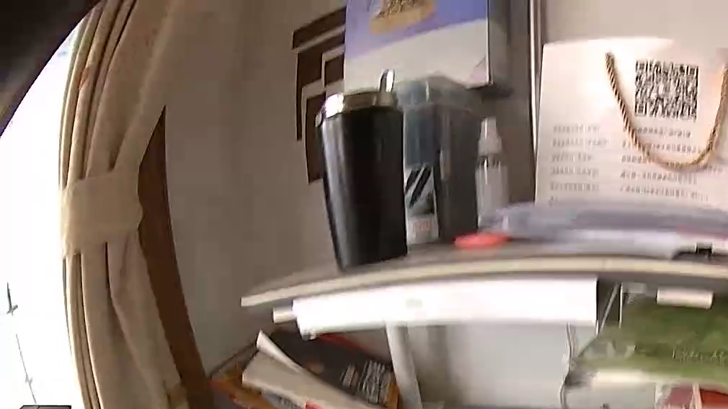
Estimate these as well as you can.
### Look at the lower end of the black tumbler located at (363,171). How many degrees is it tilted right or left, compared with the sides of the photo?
4 degrees right

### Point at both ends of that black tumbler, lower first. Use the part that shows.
(373,264) and (360,80)

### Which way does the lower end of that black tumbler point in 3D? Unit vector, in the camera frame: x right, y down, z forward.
x=0.15, y=0.99, z=0.02

